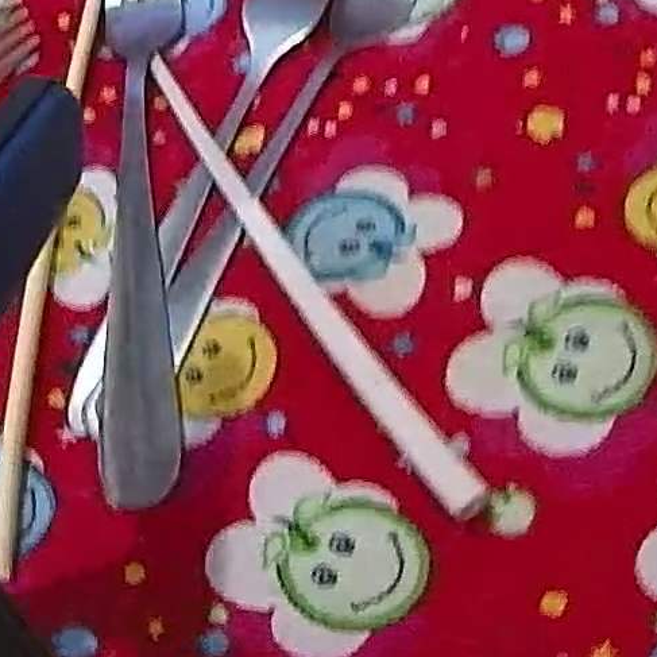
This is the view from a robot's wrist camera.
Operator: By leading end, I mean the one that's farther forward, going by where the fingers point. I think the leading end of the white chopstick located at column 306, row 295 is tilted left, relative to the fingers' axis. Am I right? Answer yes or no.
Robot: yes
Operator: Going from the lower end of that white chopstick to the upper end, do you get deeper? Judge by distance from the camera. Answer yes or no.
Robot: yes
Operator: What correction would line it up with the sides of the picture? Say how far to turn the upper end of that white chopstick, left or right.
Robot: turn it right by 36 degrees
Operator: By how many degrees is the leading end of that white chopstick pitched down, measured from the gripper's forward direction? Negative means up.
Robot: -2
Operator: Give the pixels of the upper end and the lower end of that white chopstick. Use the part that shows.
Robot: column 153, row 59 and column 481, row 512
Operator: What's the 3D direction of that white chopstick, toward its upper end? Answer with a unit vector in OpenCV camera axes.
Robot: [-0.46, -0.66, 0.59]
